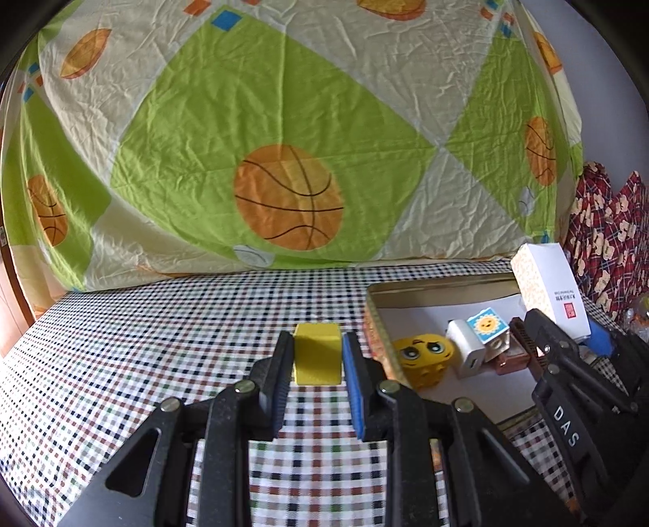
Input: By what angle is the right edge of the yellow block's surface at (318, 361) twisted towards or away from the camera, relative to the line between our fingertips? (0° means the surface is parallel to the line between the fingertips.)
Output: 4 degrees towards
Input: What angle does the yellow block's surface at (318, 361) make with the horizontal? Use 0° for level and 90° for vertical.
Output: 73 degrees
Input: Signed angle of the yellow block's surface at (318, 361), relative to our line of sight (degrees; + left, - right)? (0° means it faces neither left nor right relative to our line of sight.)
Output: 3
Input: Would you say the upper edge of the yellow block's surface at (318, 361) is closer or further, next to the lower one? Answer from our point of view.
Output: Closer
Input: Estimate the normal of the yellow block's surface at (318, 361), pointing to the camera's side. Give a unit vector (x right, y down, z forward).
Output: (-0.02, 0.12, -0.99)
